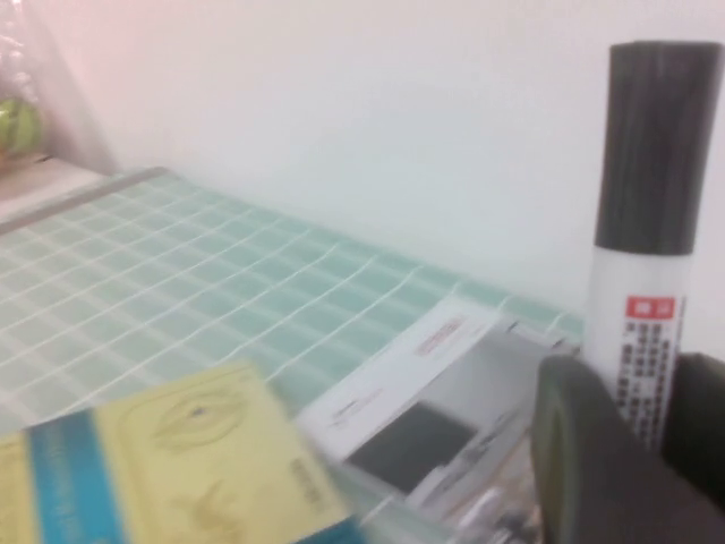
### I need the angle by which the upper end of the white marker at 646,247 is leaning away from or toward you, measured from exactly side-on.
Toward me by 7°.

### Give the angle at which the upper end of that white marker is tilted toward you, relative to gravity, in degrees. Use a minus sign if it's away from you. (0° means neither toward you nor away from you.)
-20

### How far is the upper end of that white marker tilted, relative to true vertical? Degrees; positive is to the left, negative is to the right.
5

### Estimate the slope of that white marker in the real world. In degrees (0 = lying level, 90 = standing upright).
69°.

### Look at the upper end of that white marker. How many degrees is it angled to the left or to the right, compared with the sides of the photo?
To the right by 6°.

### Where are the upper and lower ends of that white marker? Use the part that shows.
667,41 and 626,444

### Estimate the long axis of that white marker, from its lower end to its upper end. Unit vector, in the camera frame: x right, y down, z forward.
(0.03, -0.99, -0.16)

